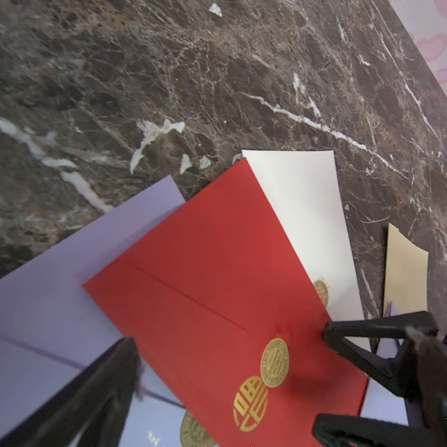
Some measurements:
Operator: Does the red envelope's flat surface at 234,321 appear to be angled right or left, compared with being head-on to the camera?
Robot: right
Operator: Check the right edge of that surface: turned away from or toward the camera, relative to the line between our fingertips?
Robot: away
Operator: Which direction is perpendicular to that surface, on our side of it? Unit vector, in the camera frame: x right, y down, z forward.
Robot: (0.53, -0.10, -0.84)
